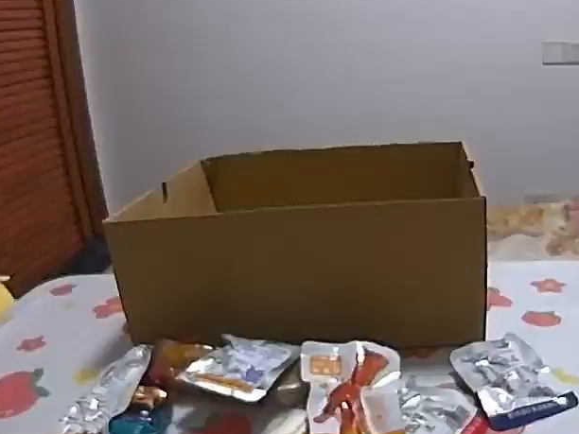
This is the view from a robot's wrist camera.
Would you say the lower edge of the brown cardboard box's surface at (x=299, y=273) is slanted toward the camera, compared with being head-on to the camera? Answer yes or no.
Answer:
no
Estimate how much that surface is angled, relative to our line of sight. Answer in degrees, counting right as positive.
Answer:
-12
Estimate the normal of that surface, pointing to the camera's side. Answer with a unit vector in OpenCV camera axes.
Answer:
[-0.20, 0.34, -0.92]
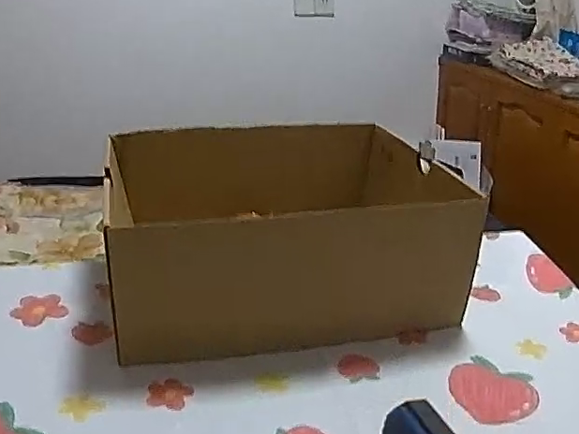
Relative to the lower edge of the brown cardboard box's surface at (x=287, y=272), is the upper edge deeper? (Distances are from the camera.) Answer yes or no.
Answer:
no
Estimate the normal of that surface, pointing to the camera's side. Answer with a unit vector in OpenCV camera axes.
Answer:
[0.29, 0.43, -0.86]
